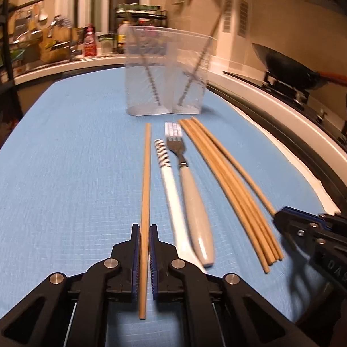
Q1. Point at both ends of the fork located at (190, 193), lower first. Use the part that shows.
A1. (207, 265) and (168, 121)

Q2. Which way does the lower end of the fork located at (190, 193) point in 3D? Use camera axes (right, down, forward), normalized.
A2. [0.14, 0.64, -0.76]

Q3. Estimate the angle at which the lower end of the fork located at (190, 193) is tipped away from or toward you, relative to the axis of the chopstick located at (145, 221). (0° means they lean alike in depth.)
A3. 0 deg.

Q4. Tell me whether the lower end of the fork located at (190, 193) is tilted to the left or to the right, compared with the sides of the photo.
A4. To the right.

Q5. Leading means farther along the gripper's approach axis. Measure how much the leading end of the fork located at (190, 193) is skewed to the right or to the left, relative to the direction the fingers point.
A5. 1 deg to the left.

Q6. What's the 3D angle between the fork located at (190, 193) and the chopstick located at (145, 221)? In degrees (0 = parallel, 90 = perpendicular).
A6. 3 deg.

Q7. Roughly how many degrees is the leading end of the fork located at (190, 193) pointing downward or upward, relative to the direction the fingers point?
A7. 28 deg upward.

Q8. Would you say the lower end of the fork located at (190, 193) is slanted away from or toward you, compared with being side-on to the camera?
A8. Toward me.

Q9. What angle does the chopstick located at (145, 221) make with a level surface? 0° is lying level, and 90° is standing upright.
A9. 2 deg.

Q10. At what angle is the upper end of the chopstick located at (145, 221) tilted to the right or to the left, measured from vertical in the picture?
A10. 2 deg to the right.

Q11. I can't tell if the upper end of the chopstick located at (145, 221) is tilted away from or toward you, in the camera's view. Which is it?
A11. Away from me.

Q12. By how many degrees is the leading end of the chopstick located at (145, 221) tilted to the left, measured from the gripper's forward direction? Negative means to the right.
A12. -2

